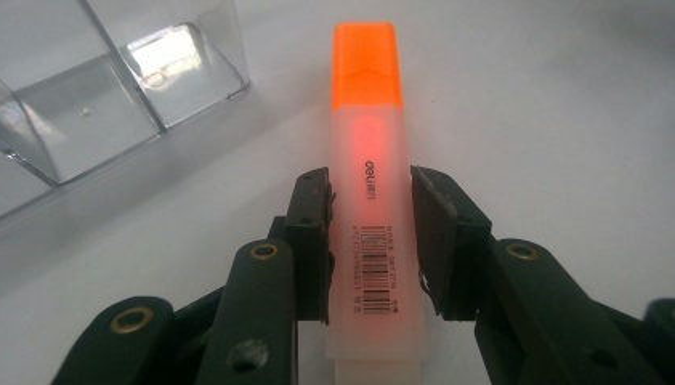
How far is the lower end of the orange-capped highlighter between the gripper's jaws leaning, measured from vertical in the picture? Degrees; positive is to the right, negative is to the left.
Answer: 3
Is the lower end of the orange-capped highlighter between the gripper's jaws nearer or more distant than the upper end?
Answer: nearer
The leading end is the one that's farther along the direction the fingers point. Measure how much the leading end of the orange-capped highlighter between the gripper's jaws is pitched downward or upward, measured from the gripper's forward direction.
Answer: 51 deg up
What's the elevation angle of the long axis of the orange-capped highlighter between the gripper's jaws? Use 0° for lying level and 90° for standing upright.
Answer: 7 deg
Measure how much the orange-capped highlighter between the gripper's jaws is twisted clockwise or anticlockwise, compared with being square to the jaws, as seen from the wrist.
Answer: 1 deg anticlockwise
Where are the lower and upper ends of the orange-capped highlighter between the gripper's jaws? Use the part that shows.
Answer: <381, 384> and <361, 21>
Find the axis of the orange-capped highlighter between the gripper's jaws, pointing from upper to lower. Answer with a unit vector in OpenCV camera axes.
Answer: [0.01, 0.93, -0.36]
